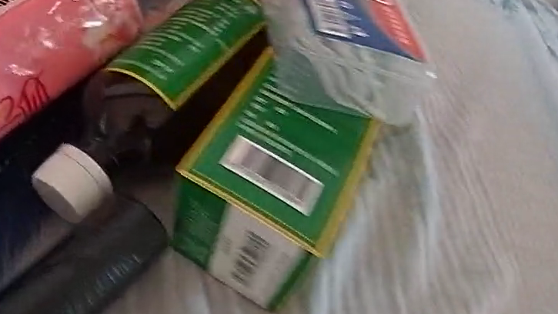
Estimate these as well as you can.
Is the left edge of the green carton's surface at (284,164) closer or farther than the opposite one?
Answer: Closer
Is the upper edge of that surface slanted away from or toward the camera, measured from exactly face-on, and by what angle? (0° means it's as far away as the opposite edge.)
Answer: 37 deg away from the camera
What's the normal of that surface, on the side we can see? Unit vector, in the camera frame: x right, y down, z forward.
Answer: (0.27, -0.59, -0.76)
